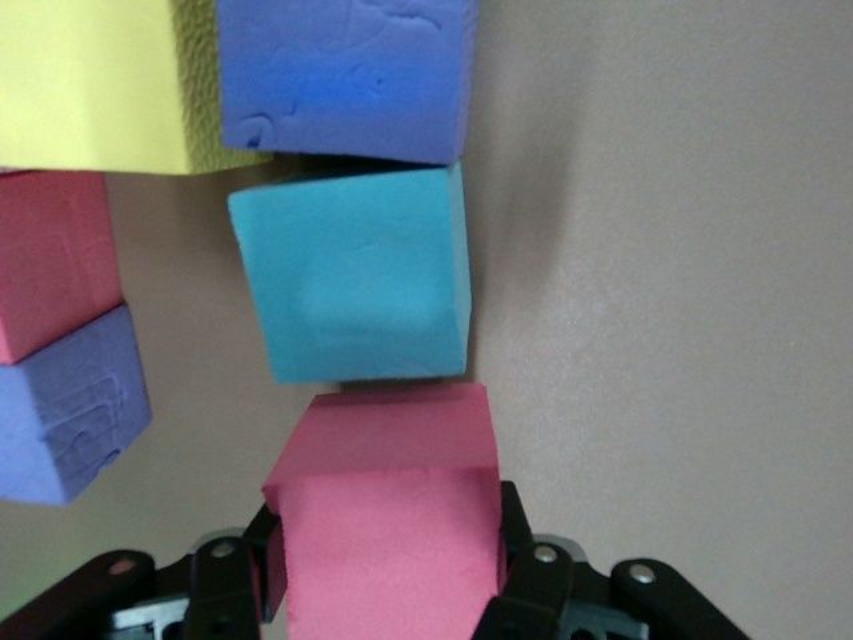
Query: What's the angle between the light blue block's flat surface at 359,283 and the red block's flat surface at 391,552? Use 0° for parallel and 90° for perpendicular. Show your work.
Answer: Normal (right, down, forward): (-0.09, 0.37, -0.92)
Other normal: (-0.05, 0.16, -0.98)
Result: 13 deg
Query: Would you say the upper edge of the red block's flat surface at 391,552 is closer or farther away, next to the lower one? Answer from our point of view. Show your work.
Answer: Normal (right, down, forward): (-0.05, 0.16, -0.98)
Result: Closer
